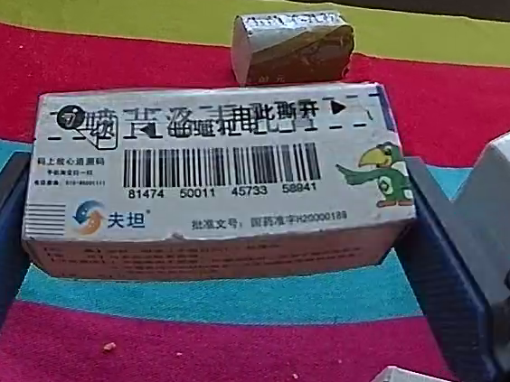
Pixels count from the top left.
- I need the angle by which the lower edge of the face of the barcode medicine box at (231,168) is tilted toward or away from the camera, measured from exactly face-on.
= toward the camera by 26°
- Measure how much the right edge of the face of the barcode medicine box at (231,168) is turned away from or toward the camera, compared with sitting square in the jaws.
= 0°
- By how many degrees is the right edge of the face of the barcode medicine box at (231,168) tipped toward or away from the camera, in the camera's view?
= away from the camera by 3°
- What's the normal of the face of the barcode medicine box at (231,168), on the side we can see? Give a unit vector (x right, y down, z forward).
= (0.08, -0.40, -0.91)
